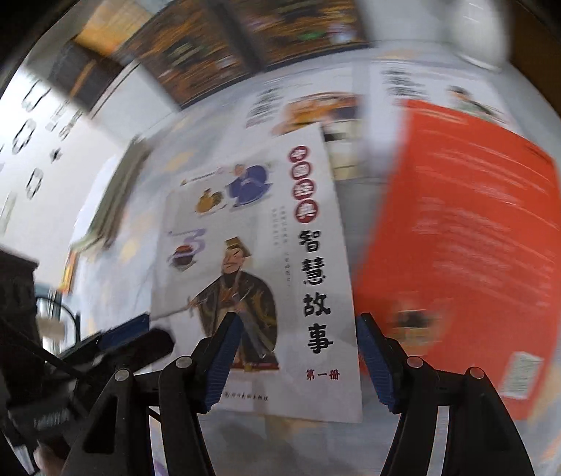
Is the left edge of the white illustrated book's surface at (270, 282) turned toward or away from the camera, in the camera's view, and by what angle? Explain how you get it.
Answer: Normal (right, down, forward): (-0.43, -0.36, -0.83)
Result: Away by 28 degrees.
